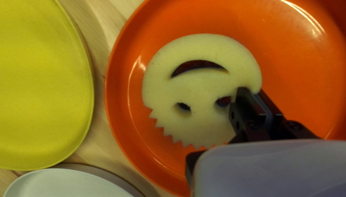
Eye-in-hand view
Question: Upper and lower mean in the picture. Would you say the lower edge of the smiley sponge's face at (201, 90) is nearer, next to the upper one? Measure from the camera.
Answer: No

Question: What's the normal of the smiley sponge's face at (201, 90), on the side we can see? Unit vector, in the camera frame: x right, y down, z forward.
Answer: (-0.20, 0.45, -0.87)

